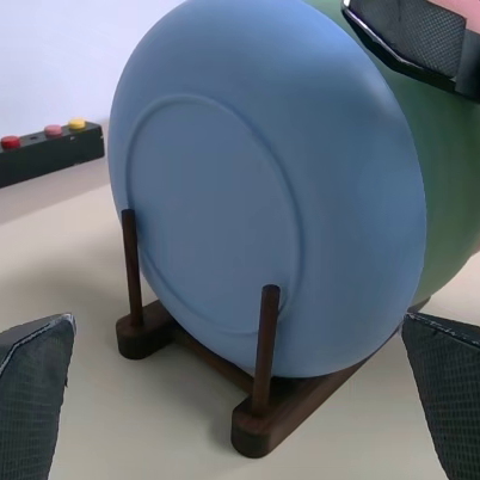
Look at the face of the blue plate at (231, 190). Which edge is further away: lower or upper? lower
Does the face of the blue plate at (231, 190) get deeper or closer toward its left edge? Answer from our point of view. deeper
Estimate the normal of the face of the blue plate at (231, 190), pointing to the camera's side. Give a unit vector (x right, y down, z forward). (-0.66, 0.33, -0.68)
